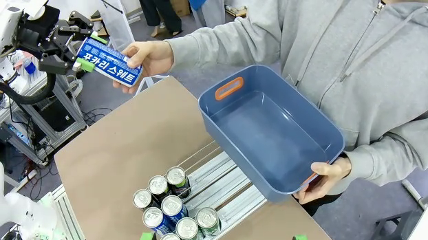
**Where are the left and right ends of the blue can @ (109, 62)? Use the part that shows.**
(82, 42) and (135, 83)

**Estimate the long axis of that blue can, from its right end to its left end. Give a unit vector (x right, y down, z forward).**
[-0.62, -0.56, -0.55]

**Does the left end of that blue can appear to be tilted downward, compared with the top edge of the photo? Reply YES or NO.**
NO

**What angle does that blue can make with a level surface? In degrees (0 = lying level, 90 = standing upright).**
55°.

